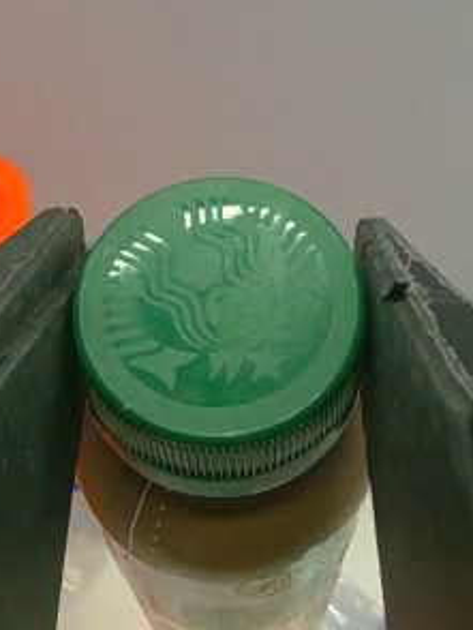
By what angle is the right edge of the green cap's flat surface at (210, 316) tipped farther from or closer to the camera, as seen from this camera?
closer by 5°
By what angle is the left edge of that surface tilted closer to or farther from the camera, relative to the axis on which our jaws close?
farther by 3°
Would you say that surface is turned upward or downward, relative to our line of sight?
up
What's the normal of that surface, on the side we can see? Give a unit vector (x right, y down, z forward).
x=-0.06, y=-0.46, z=-0.88
